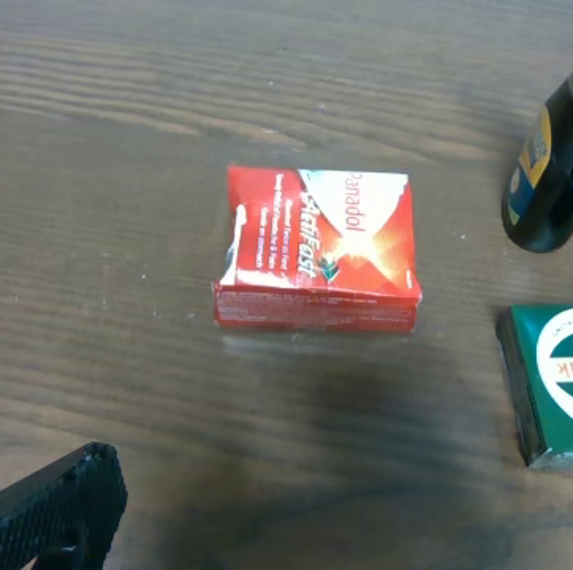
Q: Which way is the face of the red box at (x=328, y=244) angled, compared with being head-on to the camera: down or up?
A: up
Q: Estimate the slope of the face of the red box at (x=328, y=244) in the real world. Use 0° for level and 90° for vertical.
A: 6°
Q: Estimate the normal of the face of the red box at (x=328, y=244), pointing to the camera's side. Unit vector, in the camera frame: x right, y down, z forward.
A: (0.02, -0.48, -0.88)
